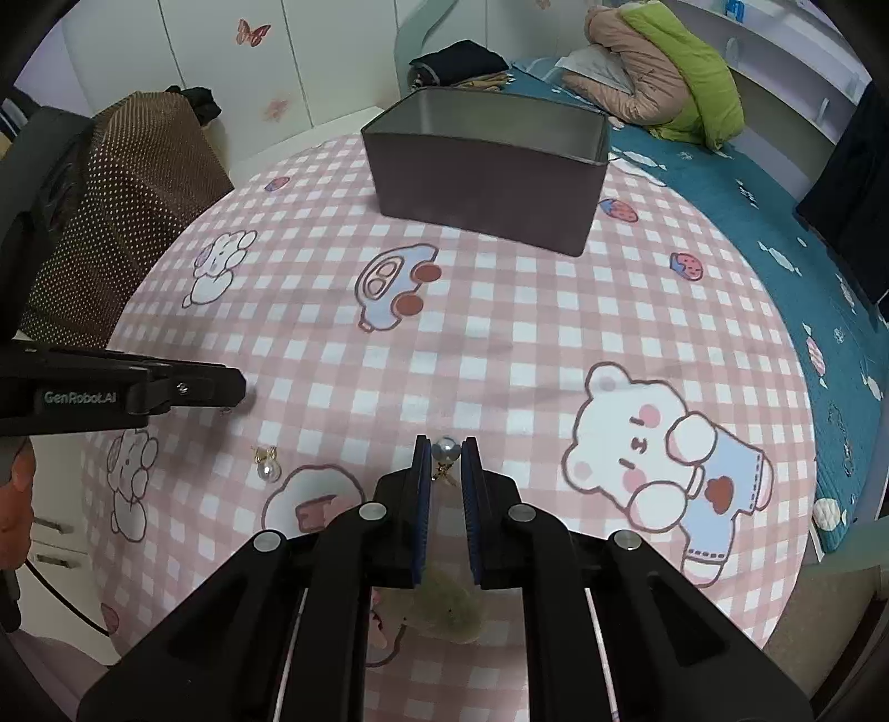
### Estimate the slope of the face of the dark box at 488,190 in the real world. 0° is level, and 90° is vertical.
90°

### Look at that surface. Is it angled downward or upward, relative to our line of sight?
down

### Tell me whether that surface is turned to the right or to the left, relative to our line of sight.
left

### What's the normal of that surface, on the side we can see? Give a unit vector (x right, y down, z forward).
(-0.36, 0.84, -0.41)

